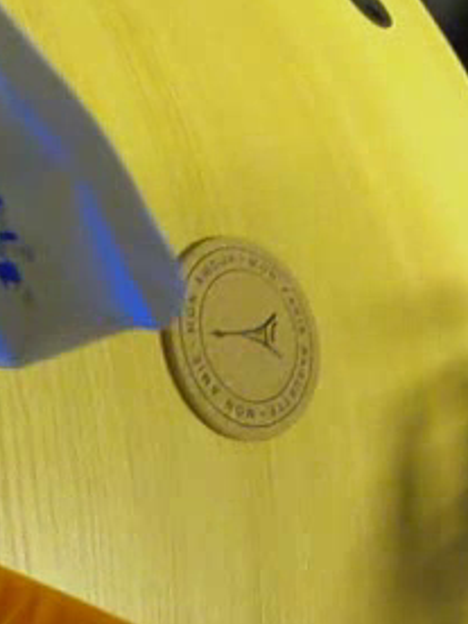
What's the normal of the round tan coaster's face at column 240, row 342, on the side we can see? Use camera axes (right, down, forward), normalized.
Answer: x=0.68, y=-0.27, z=-0.68
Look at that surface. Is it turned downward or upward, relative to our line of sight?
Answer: Upward.
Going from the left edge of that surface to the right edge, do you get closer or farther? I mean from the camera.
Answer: Farther.
